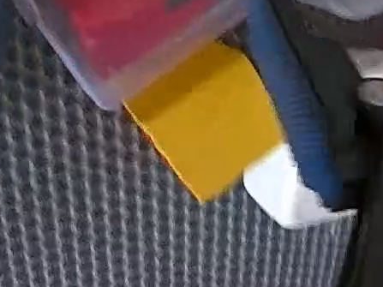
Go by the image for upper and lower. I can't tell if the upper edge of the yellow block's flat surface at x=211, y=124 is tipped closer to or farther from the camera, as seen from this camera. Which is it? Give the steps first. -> Normal (right, down, forward): (0.30, 0.44, -0.85)
Result: Closer.
